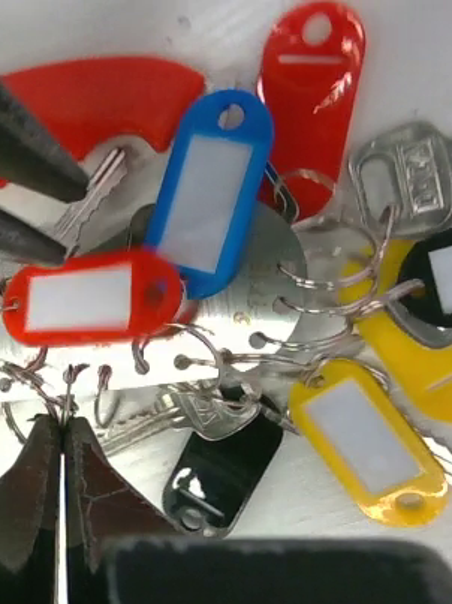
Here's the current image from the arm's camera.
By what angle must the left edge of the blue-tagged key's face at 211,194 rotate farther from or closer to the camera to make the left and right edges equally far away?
Turn it 5 degrees closer to the camera.
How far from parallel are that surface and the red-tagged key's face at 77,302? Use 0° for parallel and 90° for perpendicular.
10 degrees.
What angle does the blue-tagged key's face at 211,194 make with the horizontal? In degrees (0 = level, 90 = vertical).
9 degrees.
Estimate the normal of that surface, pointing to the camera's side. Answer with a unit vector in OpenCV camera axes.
(-0.06, 0.00, -1.00)
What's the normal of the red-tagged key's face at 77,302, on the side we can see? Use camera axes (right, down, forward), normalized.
(-0.18, -0.13, -0.98)
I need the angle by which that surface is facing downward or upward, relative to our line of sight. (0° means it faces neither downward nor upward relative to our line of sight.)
8 degrees up.
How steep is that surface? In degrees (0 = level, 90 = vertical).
16 degrees.
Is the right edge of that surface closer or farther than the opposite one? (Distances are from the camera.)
Closer.
